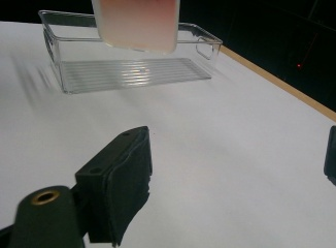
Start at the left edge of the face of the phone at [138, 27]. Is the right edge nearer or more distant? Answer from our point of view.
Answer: Nearer
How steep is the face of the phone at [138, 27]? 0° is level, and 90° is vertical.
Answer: 89 degrees
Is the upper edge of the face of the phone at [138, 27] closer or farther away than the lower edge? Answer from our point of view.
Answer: Closer
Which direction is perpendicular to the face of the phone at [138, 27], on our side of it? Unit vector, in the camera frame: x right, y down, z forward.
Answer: (-0.19, 0.56, -0.80)
